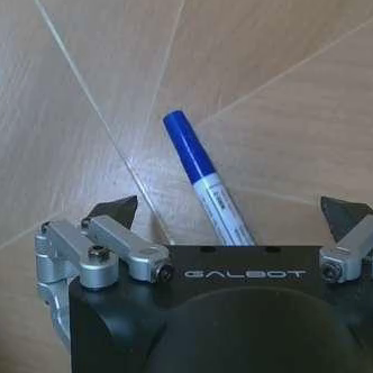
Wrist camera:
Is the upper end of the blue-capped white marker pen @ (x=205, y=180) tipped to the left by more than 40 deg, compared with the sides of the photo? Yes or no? No.
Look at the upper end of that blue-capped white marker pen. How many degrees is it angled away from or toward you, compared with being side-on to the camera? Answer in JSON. {"direction": "away", "degrees": 16}
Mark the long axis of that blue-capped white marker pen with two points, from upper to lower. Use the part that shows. (x=171, y=112) and (x=241, y=251)
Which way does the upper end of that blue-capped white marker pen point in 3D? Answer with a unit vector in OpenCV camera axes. [-0.43, -0.86, 0.27]
